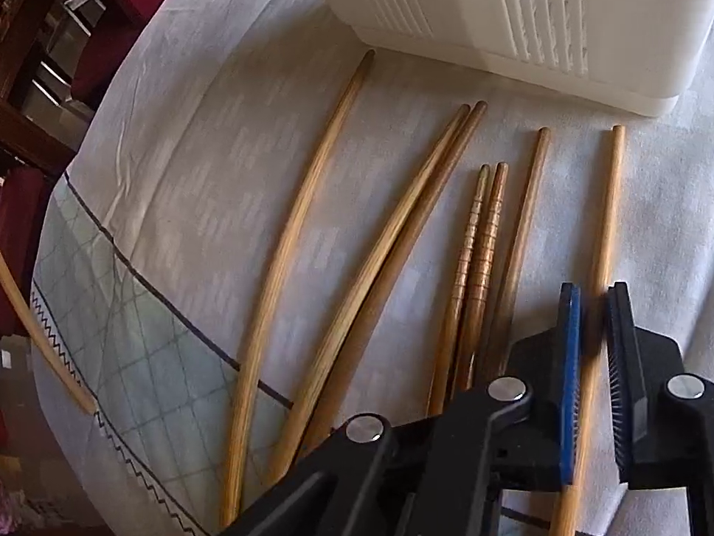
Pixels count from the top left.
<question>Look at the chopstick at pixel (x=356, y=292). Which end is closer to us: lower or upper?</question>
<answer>upper</answer>
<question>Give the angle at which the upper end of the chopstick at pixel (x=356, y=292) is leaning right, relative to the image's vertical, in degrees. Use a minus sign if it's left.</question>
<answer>27</answer>
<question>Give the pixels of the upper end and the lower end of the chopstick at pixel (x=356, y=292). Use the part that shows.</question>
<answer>(x=467, y=105) and (x=271, y=486)</answer>
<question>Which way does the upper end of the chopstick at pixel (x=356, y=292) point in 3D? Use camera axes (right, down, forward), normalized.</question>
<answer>[0.50, -0.86, -0.07]</answer>
